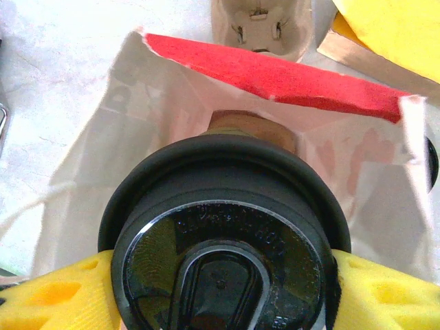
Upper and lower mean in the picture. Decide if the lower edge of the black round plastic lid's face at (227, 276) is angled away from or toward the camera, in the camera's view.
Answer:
away
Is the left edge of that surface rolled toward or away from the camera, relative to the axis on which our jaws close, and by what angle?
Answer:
1 degree away
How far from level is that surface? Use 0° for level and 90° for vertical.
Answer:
9 degrees
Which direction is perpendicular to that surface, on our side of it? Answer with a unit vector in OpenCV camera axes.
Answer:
(-0.01, 0.17, -0.98)
